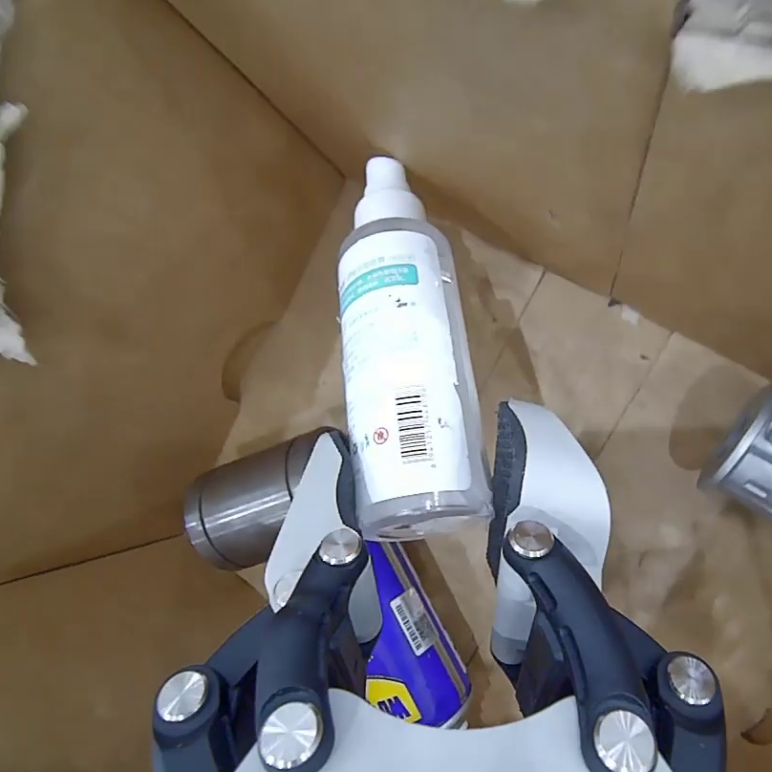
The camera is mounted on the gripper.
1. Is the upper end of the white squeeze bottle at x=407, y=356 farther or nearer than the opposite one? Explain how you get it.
Ends: upper x=384, y=157; lower x=426, y=536
Axis, lower to upper (right, down, forward): x=-0.07, y=-0.87, z=0.49
Result: farther
